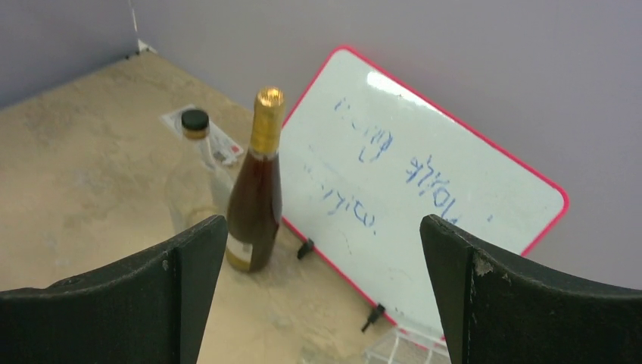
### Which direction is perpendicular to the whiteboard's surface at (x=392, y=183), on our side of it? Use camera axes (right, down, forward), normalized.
x=-0.40, y=-0.04, z=-0.92

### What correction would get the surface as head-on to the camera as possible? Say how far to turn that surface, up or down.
Turn it 2° down.

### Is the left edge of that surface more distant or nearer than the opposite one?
More distant.

